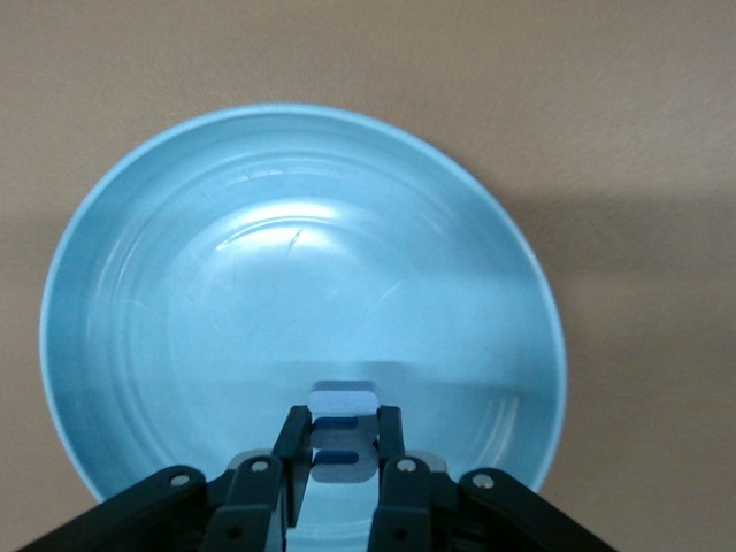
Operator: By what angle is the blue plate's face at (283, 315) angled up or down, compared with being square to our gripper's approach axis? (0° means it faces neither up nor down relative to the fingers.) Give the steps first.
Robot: Normal (right, down, forward): (-0.11, 0.18, -0.98)
Fingers: (0.01, -0.08, 1.00)
Result: 6 degrees down.
